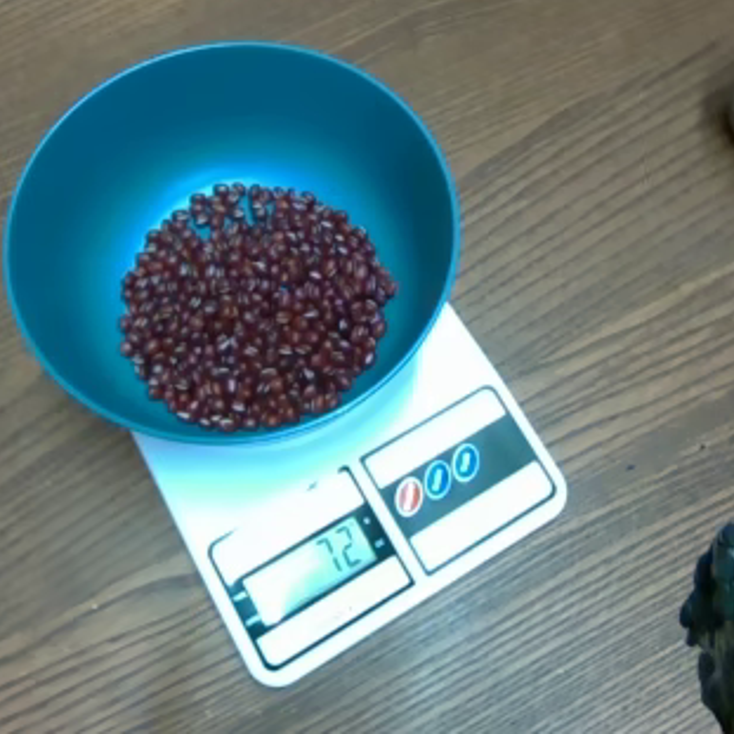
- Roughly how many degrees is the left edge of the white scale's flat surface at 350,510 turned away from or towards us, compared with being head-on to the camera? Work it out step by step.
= Normal (right, down, forward): (0.08, -0.24, -0.97)
Result: Towards by 3 degrees.
